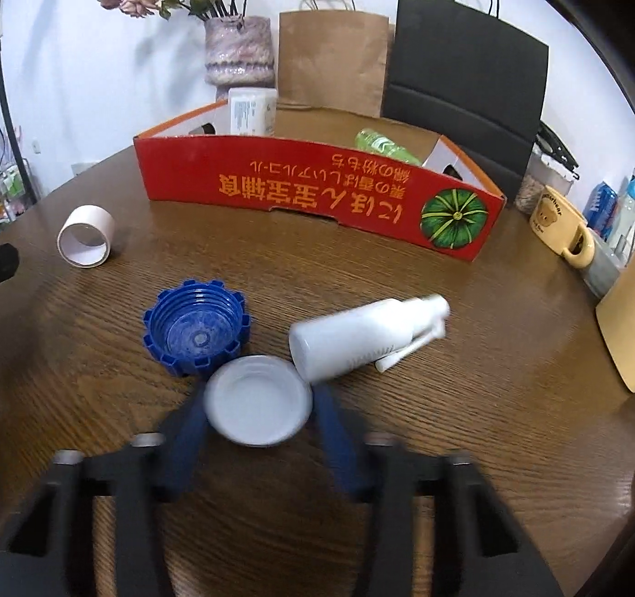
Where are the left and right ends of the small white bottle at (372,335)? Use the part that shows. (291,357) and (450,311)
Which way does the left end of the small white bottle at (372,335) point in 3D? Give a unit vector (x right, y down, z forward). (-0.88, 0.16, -0.45)
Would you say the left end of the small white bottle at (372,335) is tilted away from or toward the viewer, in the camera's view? Toward the viewer.
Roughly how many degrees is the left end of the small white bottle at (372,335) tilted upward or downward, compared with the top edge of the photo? 16 degrees downward.
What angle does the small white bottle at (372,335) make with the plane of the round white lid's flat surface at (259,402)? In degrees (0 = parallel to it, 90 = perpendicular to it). 8 degrees.
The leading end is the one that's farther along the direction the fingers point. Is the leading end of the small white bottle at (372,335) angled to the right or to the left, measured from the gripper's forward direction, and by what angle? 72 degrees to the right.
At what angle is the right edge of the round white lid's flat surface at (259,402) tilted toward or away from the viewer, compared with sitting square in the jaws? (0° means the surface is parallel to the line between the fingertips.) 1 degree toward the viewer.
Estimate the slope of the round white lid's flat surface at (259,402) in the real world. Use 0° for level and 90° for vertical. 5 degrees.
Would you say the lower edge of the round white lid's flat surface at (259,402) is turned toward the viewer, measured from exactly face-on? Yes.
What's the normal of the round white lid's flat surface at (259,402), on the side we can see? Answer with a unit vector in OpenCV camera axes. (0.14, -0.61, -0.78)
